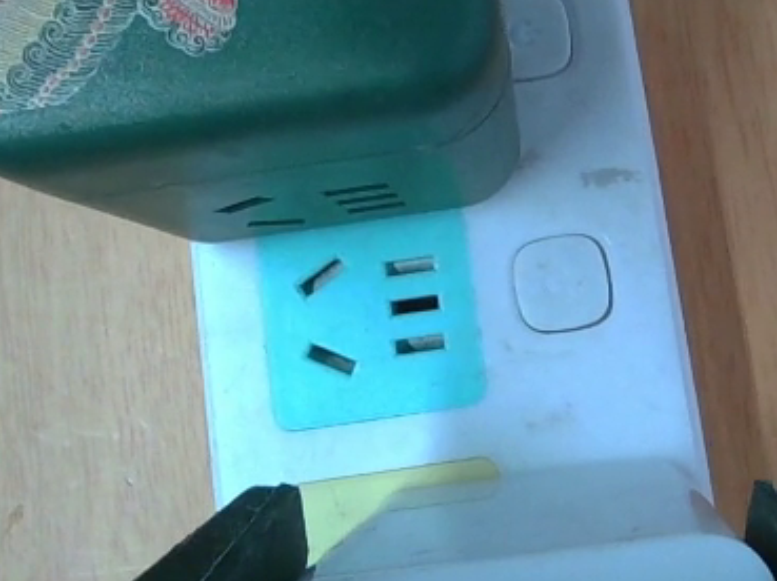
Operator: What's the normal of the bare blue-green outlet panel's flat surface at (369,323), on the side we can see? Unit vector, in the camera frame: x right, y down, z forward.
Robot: (-0.17, -0.07, -0.98)
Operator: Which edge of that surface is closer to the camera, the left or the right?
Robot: the right edge
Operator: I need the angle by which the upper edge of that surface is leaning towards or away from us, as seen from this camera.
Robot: away from us by 2°
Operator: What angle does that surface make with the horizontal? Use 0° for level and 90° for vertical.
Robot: 1°
